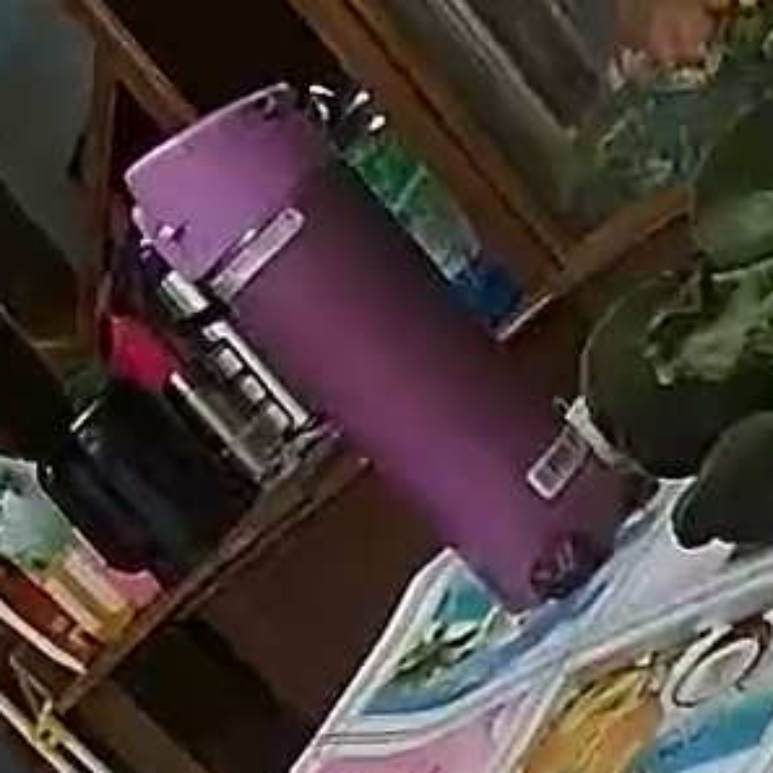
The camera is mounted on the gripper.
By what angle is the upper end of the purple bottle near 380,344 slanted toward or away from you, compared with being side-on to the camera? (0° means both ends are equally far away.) Toward me by 3°.
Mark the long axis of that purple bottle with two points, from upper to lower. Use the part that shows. 186,112 and 582,577
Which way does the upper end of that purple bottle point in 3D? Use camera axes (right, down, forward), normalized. [-0.67, -0.74, -0.08]
